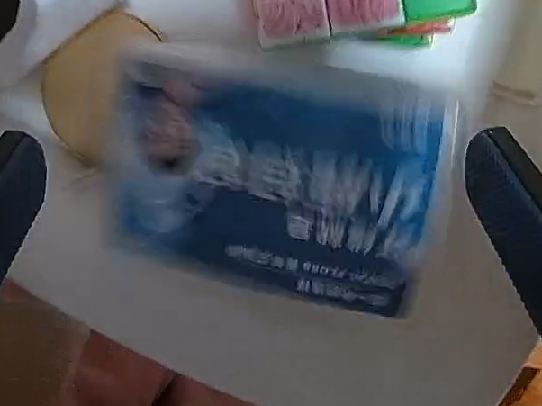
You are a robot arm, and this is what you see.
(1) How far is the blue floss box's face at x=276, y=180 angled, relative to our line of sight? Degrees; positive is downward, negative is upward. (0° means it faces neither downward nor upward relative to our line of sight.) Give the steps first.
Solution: Normal (right, down, forward): [-0.03, 0.28, -0.96]
Result: 14
